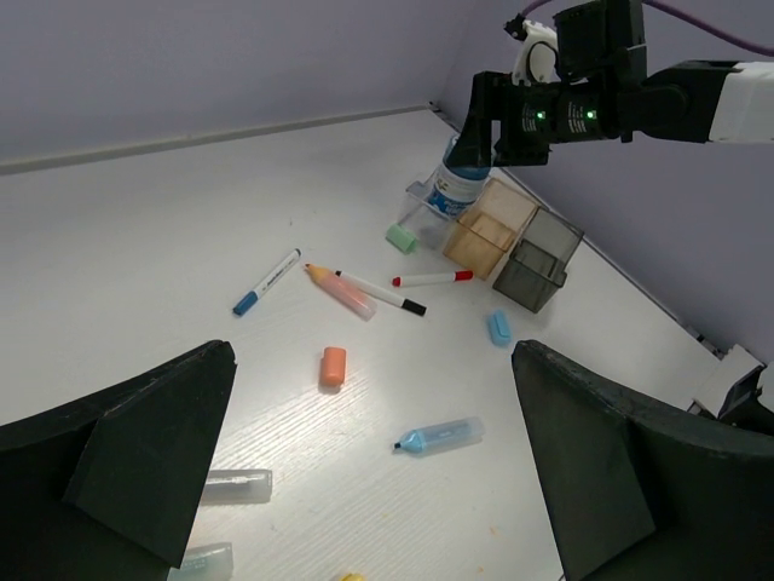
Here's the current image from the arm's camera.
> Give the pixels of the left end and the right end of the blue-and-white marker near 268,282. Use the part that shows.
235,314 and 300,251
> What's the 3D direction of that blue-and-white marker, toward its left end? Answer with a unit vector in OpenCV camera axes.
(-0.38, 0.56, -0.74)
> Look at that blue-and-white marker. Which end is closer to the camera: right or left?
Left
